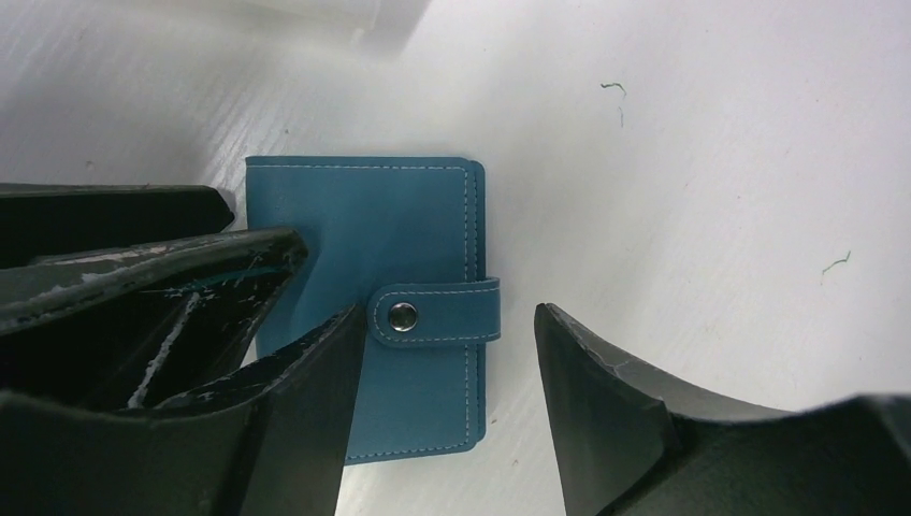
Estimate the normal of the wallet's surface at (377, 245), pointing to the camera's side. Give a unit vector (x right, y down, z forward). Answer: x=0.18, y=0.11, z=-0.98
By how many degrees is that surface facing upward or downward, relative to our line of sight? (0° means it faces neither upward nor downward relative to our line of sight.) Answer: 5° down.
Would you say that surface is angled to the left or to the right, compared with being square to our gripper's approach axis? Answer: Right.
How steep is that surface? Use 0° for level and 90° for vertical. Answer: 2°.
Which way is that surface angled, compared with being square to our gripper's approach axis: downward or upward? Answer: Up.
